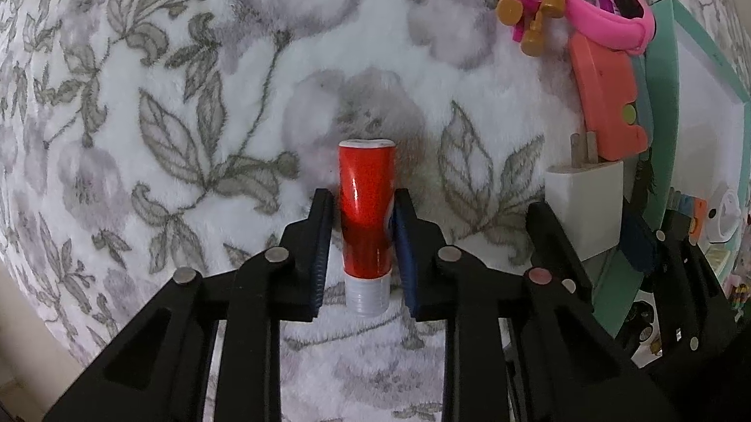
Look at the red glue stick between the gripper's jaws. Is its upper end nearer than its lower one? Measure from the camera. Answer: yes
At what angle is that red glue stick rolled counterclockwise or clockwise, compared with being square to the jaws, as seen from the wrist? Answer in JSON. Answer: {"direction": "CCW", "degrees": 2}
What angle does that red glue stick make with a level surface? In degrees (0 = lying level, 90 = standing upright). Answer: 9 degrees
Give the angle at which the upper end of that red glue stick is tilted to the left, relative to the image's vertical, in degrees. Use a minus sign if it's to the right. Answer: 1
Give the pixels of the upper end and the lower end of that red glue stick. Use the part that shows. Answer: <364, 140> and <368, 316>
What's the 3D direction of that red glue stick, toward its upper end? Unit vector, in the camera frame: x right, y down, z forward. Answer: [-0.02, -0.93, -0.38]
